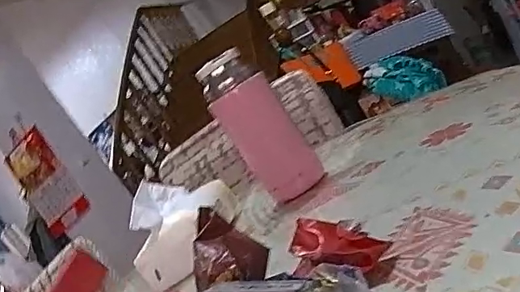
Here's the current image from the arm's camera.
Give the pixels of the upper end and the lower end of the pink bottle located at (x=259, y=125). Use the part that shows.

(x=215, y=58) and (x=303, y=193)

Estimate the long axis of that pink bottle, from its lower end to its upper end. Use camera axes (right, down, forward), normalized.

x=-0.55, y=-0.84, z=-0.07

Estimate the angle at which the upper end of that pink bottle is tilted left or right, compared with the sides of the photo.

33 degrees left

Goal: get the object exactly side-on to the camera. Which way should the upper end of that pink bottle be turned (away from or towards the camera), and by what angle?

turn it 2 degrees away from the camera

